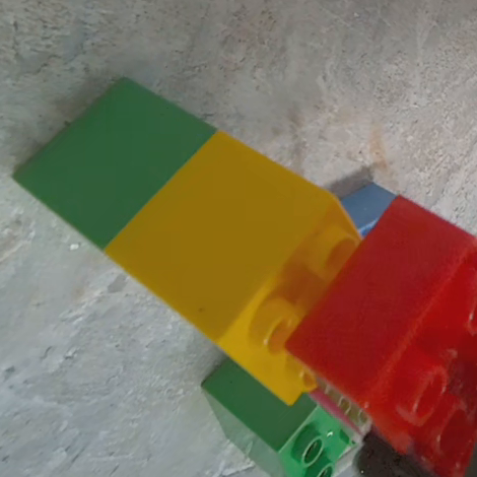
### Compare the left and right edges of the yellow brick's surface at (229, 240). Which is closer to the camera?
The right edge

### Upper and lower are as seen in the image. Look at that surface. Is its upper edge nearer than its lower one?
No

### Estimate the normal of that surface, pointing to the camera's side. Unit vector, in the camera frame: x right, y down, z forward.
(-0.49, -0.46, -0.74)

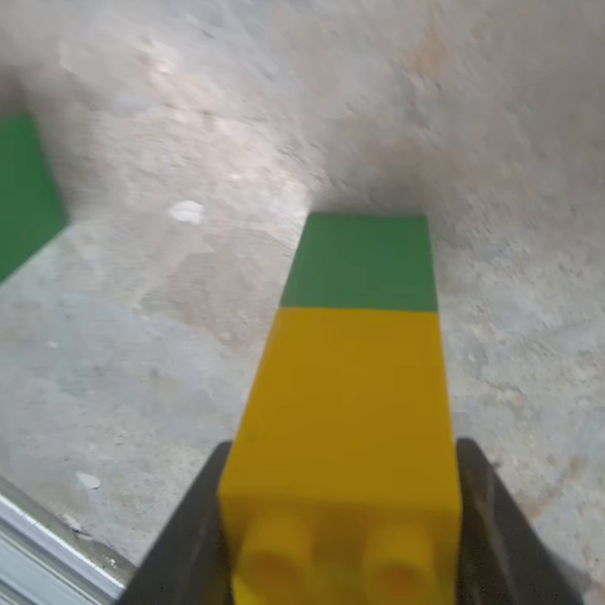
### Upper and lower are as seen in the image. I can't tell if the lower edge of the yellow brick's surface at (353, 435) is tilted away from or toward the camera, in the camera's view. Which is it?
Toward the camera

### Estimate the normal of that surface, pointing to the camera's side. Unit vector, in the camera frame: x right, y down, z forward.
(-0.03, -0.80, -0.60)

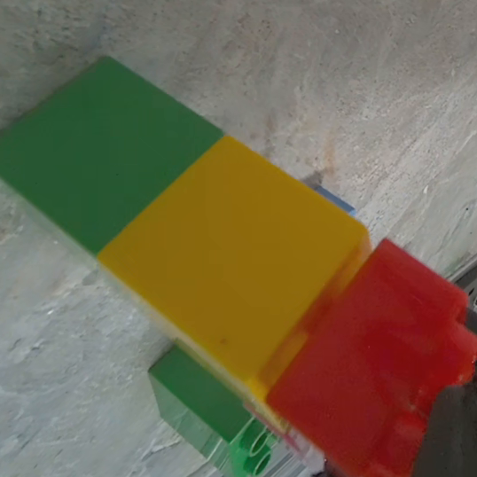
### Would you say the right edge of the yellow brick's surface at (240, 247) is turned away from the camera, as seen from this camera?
No

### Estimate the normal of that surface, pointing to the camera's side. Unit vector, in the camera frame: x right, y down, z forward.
(-0.20, -0.41, -0.89)

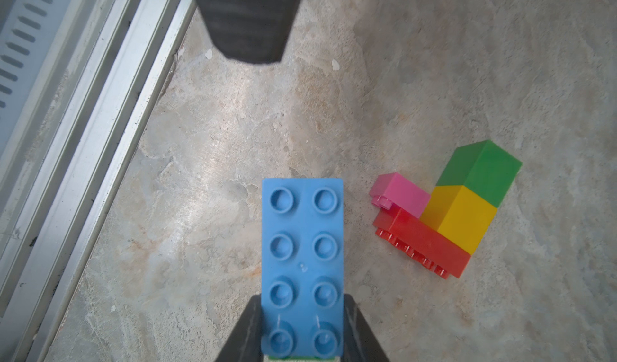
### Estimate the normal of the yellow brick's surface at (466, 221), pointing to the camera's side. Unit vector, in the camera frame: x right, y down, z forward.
(0.04, 0.02, -1.00)

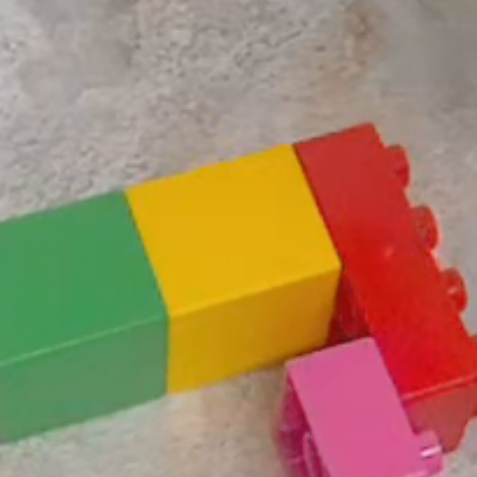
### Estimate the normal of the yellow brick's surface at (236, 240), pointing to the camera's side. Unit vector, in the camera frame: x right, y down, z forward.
(0.04, -0.54, -0.84)

